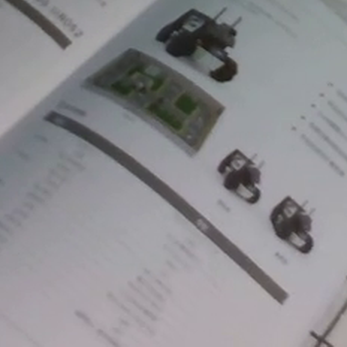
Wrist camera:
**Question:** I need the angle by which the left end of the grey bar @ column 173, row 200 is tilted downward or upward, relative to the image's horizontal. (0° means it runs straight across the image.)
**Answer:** 40 deg up.

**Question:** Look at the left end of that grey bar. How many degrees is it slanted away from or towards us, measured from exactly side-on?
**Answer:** 5 deg away.

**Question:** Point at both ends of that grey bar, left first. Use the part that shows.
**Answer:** column 56, row 104 and column 288, row 296

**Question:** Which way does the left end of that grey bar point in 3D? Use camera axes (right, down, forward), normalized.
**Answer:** x=-0.76, y=-0.64, z=0.11

